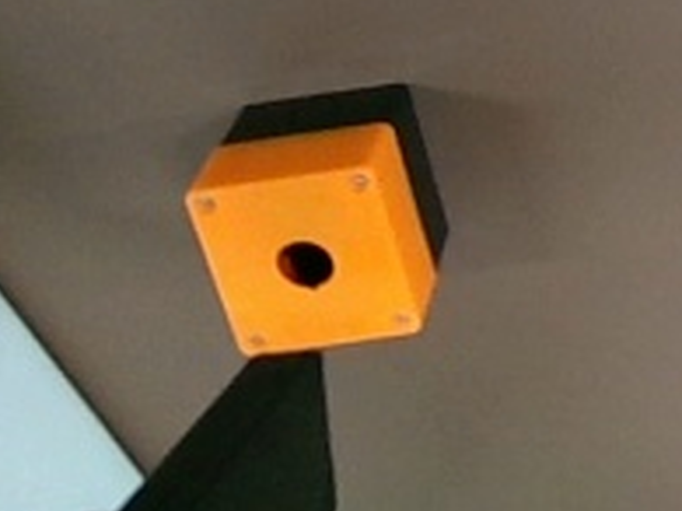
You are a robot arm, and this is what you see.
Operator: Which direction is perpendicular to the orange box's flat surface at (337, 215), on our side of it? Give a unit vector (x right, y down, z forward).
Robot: (-0.23, 0.59, -0.77)
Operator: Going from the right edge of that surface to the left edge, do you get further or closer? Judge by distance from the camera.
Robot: further
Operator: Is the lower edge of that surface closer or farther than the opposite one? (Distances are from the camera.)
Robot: farther
